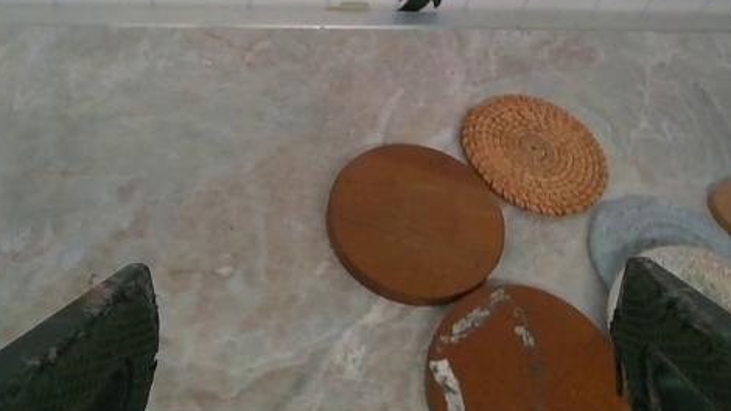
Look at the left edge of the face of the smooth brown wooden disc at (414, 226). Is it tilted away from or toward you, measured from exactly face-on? toward me
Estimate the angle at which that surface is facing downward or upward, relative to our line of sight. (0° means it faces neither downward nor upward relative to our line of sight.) upward by 33°
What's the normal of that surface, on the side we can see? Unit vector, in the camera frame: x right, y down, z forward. x=0.15, y=-0.55, z=-0.82
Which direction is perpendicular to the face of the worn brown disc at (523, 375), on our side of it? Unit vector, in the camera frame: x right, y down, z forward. x=0.16, y=-0.55, z=-0.82
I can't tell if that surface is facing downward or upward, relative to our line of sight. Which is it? upward
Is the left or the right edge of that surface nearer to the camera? the left edge
